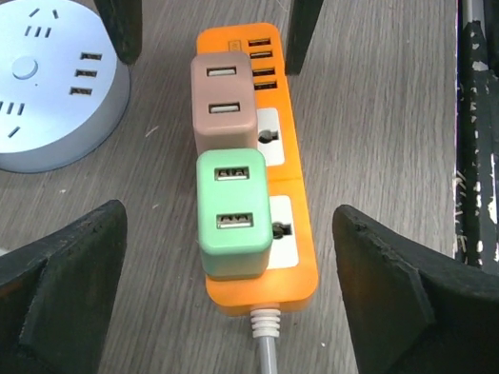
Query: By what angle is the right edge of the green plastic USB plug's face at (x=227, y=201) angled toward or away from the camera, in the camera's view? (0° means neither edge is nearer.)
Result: toward the camera by 4 deg
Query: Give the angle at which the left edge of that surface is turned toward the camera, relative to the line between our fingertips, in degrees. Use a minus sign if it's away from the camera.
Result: -3
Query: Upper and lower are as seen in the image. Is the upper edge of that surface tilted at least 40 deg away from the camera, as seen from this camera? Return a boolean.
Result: false
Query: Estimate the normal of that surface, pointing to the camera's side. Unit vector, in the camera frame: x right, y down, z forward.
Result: x=-0.01, y=-0.35, z=-0.94
